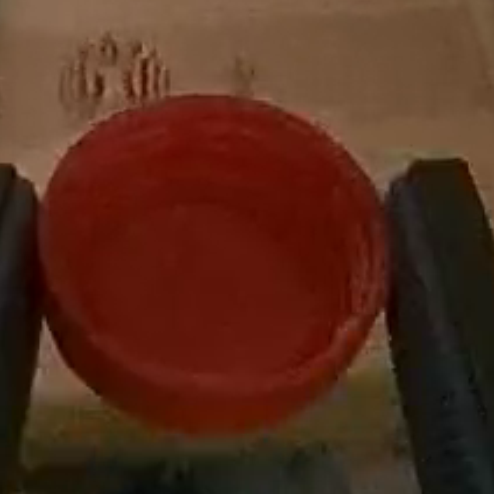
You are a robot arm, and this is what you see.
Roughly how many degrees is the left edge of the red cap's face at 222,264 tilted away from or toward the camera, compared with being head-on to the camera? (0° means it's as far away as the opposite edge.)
toward by 4 degrees
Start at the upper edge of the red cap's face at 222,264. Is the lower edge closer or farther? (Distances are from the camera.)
closer
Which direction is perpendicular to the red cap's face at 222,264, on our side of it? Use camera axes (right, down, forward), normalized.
x=0.08, y=-0.19, z=-0.98
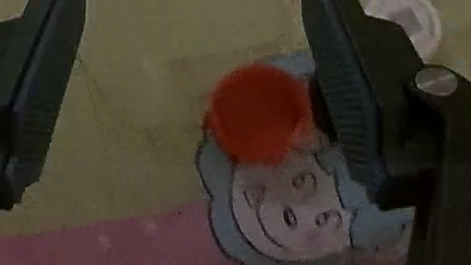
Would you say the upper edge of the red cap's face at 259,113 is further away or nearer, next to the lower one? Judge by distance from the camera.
further away
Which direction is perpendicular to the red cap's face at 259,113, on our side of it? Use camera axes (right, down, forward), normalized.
x=0.25, y=-0.13, z=-0.96
